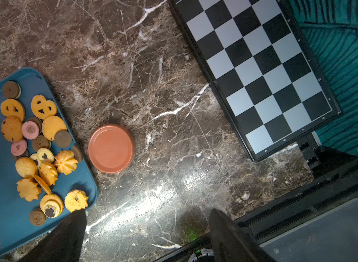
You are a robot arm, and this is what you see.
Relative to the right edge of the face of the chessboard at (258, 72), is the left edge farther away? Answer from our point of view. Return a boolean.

false

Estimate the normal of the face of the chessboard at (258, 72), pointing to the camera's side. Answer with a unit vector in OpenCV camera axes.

(0.16, 0.02, -0.99)

